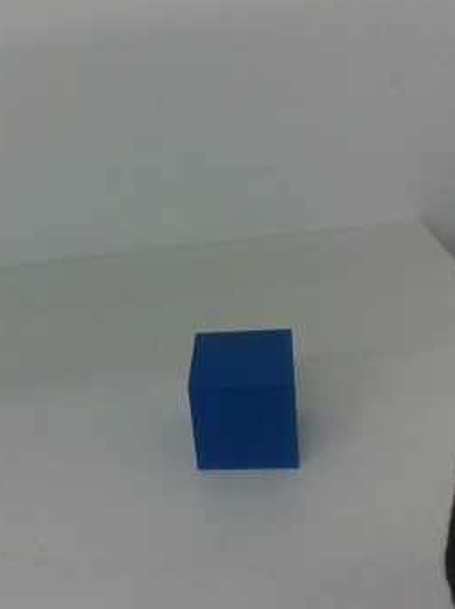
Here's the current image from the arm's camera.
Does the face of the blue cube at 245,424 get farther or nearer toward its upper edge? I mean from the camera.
Nearer
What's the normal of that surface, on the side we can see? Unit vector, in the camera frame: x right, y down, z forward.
(0.01, 0.52, -0.86)
